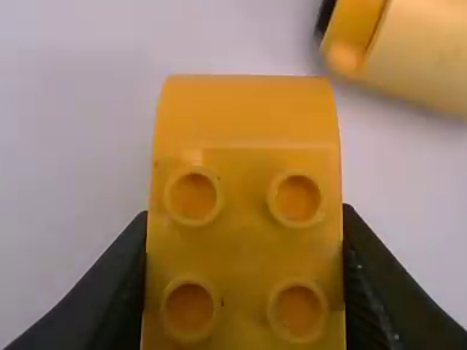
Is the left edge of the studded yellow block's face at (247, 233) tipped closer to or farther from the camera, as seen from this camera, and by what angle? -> Closer by 2°
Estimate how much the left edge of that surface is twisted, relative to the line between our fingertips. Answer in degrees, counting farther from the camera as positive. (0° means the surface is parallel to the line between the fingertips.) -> -2
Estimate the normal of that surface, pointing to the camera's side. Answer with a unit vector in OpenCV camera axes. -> x=0.01, y=-0.06, z=-1.00
